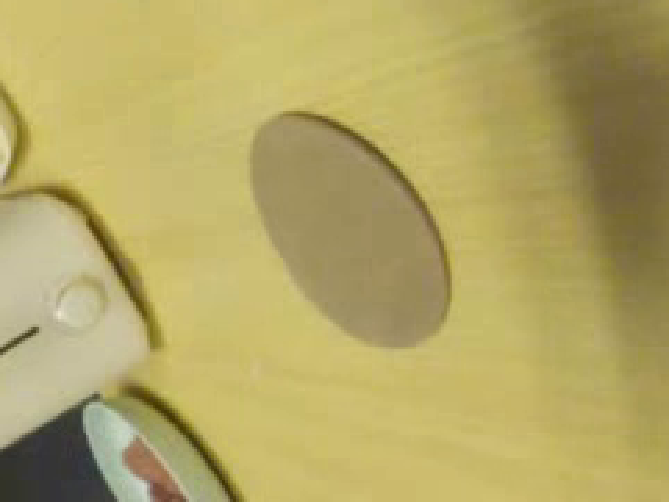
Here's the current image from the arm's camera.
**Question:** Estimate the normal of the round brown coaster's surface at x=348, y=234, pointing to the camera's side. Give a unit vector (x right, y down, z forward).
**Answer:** (-0.72, 0.49, -0.49)

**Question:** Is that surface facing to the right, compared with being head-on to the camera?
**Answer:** No.

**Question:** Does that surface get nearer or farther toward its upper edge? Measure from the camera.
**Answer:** Nearer.

